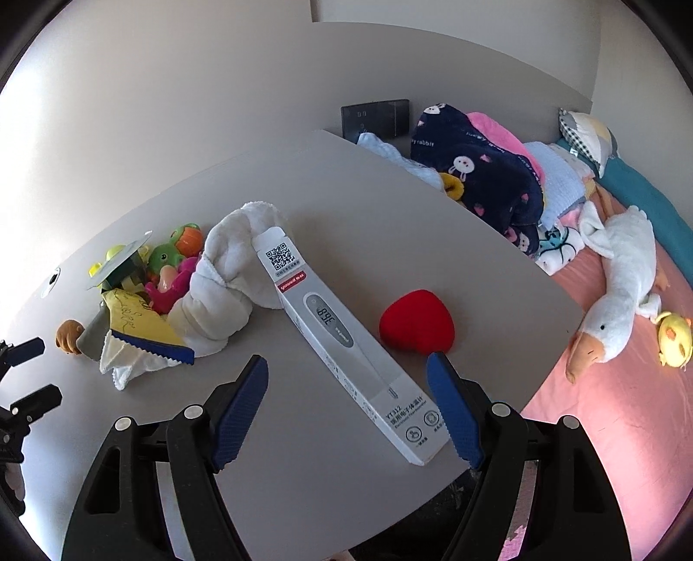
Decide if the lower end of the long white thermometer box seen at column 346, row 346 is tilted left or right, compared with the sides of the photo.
right
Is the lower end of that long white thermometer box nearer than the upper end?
yep
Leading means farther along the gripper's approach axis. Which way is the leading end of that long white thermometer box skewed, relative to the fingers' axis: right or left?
left
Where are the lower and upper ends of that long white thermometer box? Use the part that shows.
column 437, row 454 and column 259, row 234
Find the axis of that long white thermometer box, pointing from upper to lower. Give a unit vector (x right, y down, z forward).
[0.59, 0.64, -0.48]
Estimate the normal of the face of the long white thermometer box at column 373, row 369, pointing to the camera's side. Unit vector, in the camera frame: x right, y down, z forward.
[-0.06, -0.59, -0.81]
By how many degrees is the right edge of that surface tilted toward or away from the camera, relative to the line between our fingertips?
toward by 4 deg
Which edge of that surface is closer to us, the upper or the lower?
lower
